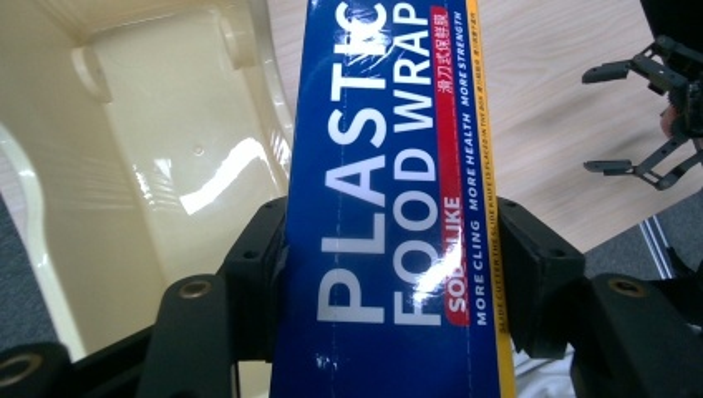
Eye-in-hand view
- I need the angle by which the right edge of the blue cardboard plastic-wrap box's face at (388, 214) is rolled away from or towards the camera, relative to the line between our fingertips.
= 0 degrees
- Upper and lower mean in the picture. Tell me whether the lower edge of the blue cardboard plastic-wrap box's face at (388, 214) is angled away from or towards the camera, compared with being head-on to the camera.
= towards
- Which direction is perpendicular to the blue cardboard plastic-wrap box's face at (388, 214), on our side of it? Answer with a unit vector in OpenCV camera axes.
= (0.01, -0.32, -0.95)
